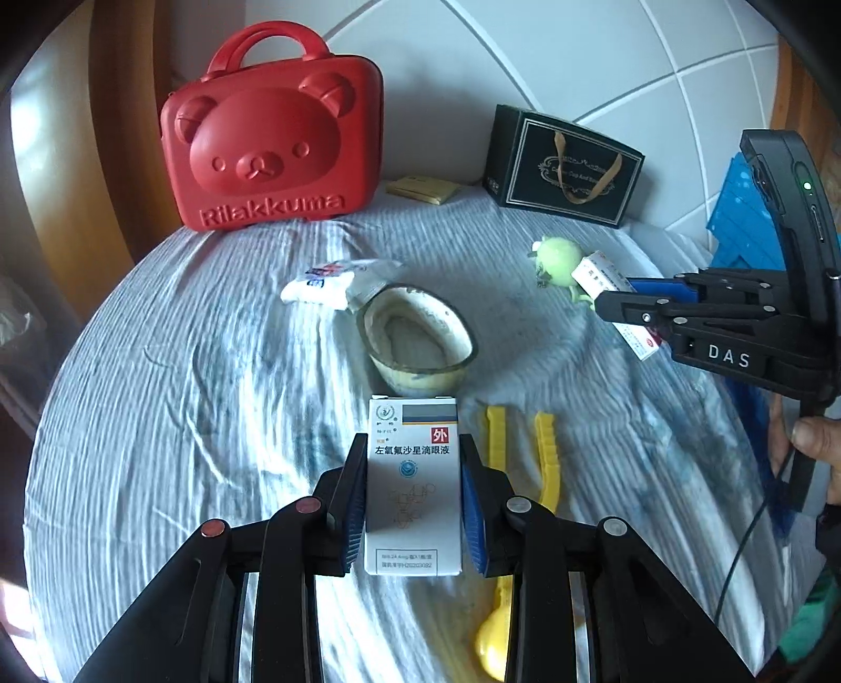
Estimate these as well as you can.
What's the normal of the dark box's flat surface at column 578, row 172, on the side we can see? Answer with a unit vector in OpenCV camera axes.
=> x=0.09, y=0.74, z=-0.67
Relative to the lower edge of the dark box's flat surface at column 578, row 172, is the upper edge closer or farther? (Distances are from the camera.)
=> closer
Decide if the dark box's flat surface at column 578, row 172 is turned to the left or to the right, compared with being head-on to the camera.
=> right
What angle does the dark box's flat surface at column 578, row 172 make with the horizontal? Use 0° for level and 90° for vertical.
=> 90 degrees
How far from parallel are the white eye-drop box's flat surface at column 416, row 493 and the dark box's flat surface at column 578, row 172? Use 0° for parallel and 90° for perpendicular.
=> 78 degrees
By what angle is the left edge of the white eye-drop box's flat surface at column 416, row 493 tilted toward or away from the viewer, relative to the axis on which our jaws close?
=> 1 degree toward
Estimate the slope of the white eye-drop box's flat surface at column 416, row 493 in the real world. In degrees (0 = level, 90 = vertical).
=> 13 degrees
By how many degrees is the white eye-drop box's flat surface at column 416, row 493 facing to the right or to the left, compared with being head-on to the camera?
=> 2 degrees right
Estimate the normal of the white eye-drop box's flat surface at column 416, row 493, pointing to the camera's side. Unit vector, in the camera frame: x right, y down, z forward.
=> x=0.04, y=-0.50, z=-0.86
